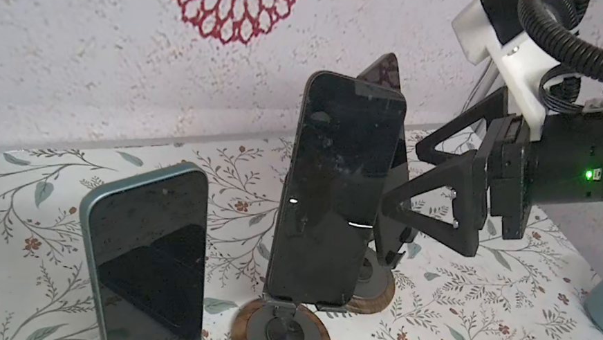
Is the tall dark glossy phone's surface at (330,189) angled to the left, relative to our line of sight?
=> nope
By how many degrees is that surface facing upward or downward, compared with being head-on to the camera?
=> 17 degrees down
